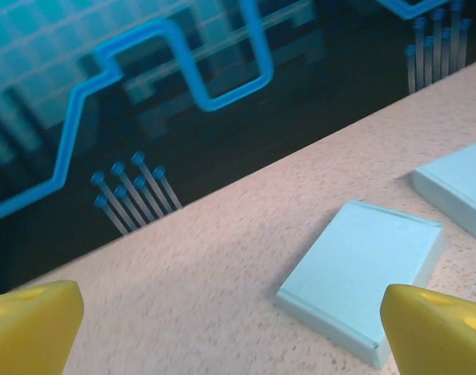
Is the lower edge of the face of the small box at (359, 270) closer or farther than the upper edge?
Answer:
Closer
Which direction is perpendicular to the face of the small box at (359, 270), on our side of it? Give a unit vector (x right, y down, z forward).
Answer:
x=-0.35, y=-0.74, z=-0.57
